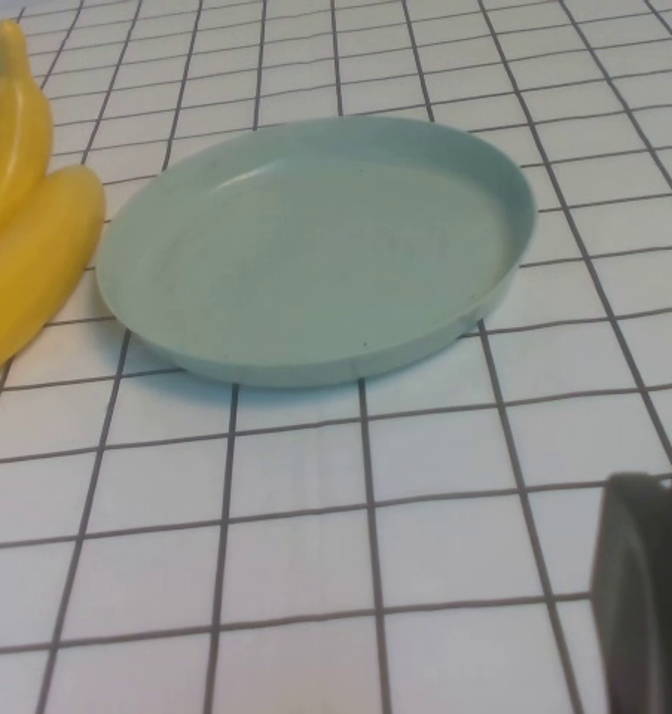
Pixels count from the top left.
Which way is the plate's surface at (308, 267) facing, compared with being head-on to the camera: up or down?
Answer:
Up.
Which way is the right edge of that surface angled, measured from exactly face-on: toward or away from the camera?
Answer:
Toward.
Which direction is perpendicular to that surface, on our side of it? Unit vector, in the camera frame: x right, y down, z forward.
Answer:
x=-0.12, y=-0.75, z=-0.65
